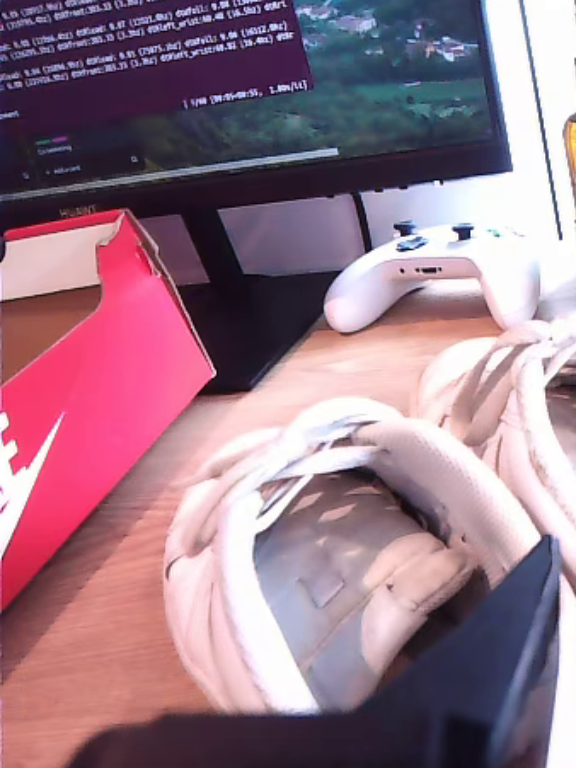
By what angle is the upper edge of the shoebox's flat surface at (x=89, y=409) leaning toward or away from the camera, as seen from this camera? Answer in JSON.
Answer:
{"direction": "away", "degrees": 5}
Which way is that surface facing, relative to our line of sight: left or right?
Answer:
Right.
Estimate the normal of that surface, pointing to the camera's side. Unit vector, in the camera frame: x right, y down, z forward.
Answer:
(0.86, -0.08, -0.51)
